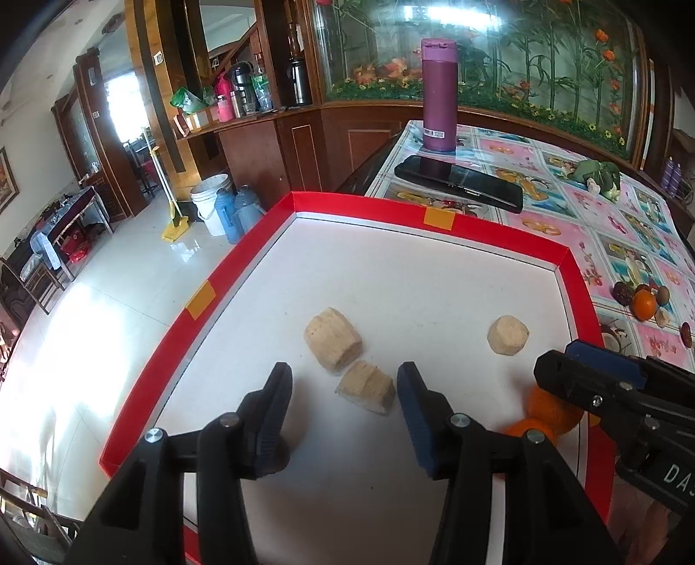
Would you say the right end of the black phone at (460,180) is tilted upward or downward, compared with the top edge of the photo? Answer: Downward.
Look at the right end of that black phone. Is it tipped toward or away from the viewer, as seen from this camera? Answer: Toward the viewer.
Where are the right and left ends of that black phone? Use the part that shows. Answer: (523,203) and (395,164)
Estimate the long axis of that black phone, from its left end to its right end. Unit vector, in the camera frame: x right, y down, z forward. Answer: (0.84, 0.36, -0.41)
